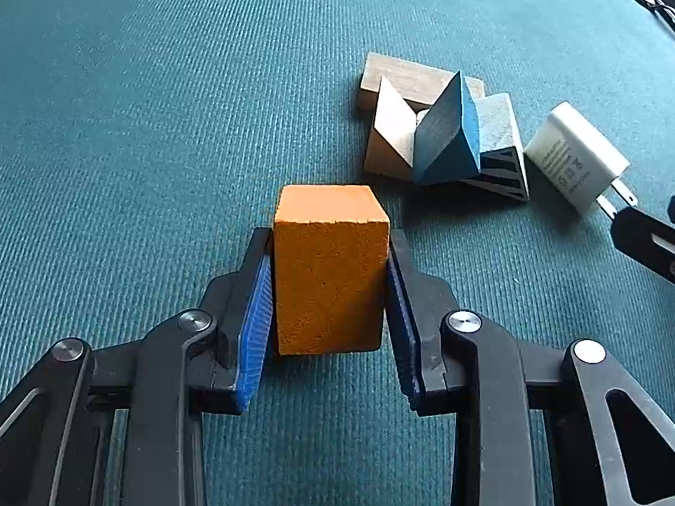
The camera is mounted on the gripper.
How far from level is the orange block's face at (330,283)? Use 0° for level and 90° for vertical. 45°
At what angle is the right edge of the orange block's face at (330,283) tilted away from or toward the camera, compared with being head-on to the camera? Away from the camera by 1°
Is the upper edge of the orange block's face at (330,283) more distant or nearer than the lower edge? Nearer
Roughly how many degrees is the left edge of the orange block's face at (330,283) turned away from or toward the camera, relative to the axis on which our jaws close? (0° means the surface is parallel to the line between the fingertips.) 0°
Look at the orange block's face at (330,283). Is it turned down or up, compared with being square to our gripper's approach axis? Up
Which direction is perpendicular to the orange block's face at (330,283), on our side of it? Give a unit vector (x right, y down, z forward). x=0.04, y=0.36, z=-0.93
